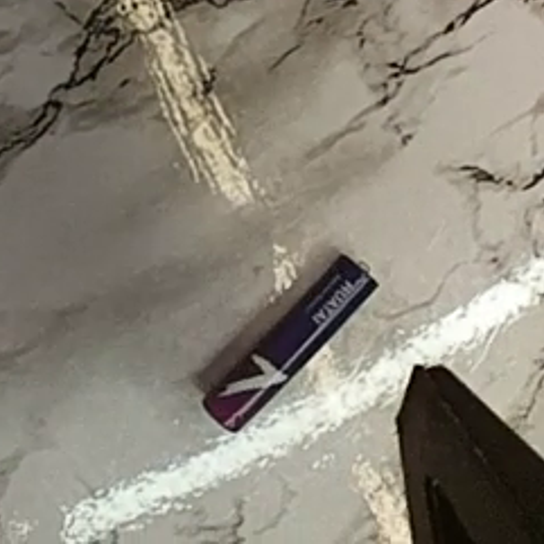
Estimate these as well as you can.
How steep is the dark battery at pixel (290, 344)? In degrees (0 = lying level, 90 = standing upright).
0°
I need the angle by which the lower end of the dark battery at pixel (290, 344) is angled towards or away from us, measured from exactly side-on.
5° away from us
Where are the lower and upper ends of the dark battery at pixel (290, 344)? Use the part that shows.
(216, 419) and (361, 266)
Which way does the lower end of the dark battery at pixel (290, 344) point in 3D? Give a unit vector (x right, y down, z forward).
(-0.67, 0.74, 0.04)
